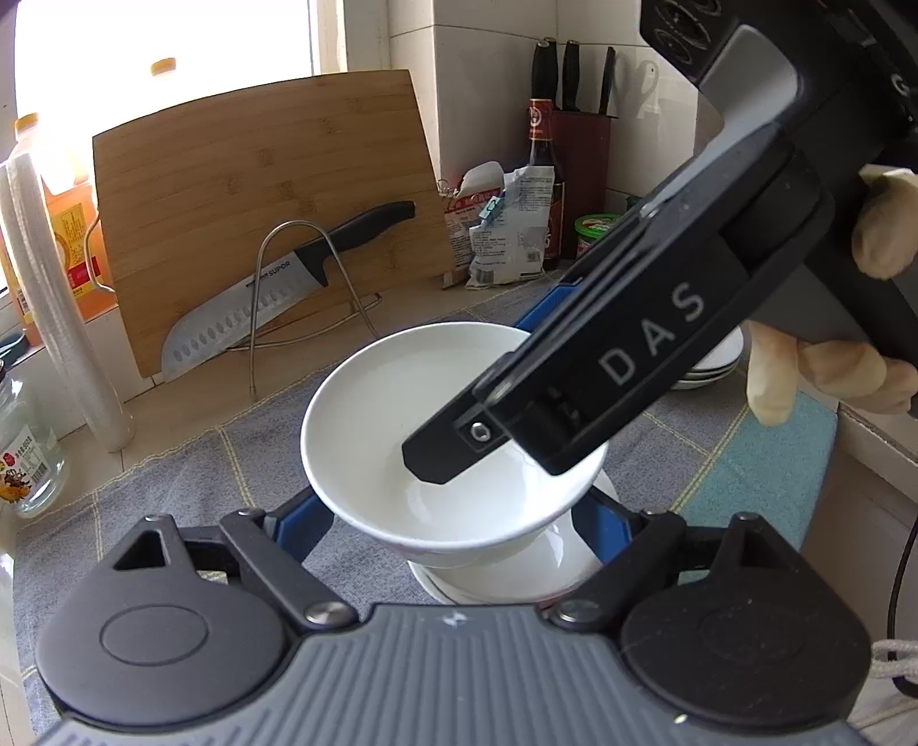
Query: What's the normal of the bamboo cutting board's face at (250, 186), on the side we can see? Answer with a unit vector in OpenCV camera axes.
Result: x=0.52, y=0.15, z=-0.84
